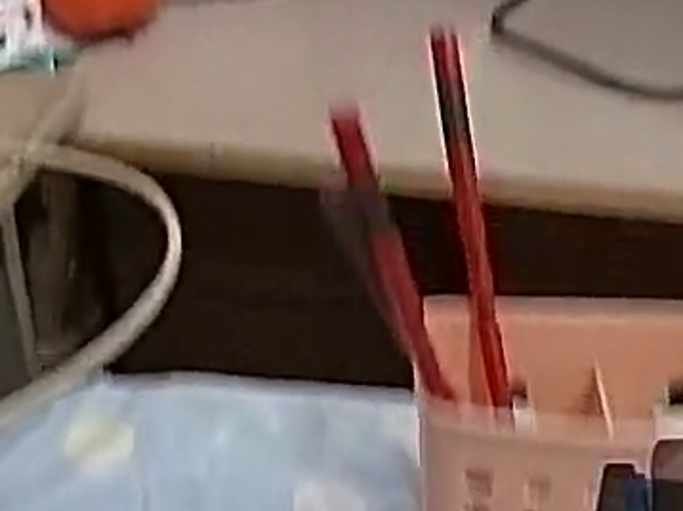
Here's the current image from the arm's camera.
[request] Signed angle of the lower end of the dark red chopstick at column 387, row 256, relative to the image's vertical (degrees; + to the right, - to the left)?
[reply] 18
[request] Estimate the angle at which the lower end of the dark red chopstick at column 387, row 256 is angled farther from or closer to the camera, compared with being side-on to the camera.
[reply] 36 deg farther from the camera
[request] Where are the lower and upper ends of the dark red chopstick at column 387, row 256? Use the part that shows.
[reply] column 439, row 405 and column 339, row 106
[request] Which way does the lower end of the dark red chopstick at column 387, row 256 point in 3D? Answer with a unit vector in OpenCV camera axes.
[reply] (0.28, 0.77, 0.57)
